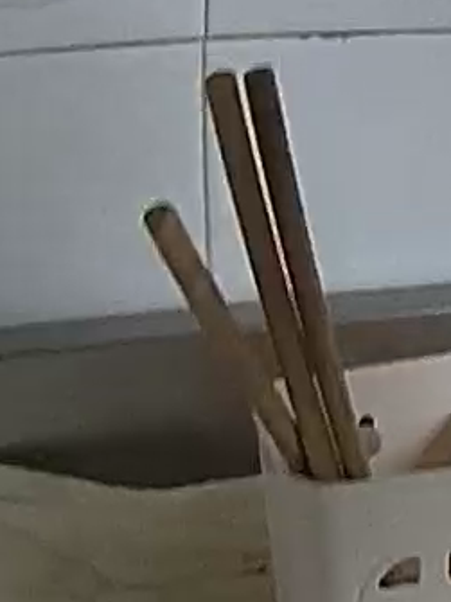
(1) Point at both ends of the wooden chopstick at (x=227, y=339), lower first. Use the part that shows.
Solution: (x=306, y=472) and (x=153, y=204)
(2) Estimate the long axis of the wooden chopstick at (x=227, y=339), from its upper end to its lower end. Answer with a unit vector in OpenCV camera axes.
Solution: x=0.38, y=0.67, z=0.63
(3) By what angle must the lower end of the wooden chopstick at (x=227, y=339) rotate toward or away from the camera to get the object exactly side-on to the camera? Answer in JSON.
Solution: {"turn": "toward", "degrees": 42}
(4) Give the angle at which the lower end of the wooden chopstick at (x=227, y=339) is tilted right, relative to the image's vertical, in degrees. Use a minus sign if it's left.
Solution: 30
